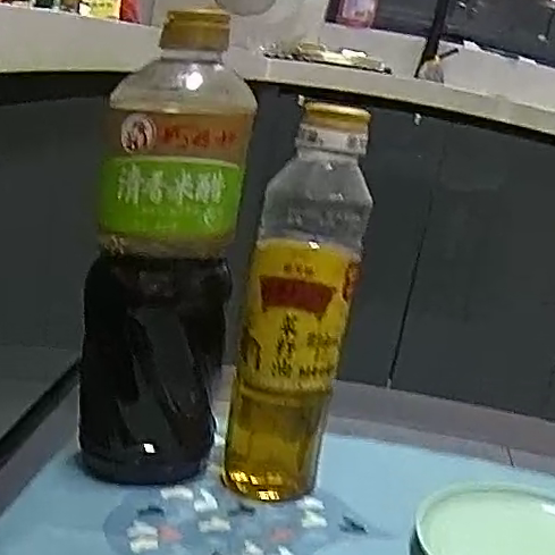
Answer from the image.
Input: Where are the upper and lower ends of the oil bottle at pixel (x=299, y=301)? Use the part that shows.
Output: (x=341, y=105) and (x=264, y=500)
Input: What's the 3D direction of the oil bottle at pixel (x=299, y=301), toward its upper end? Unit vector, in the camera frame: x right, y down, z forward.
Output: [0.16, -0.97, -0.18]
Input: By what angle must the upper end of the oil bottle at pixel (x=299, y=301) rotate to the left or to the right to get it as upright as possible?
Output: turn it 1° left
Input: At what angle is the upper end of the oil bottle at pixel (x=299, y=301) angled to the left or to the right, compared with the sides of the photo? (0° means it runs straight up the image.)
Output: 11° right
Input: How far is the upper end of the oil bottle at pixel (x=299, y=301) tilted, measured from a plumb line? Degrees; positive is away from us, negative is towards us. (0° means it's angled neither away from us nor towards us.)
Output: 3
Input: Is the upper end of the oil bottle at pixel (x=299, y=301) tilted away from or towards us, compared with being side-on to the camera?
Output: towards
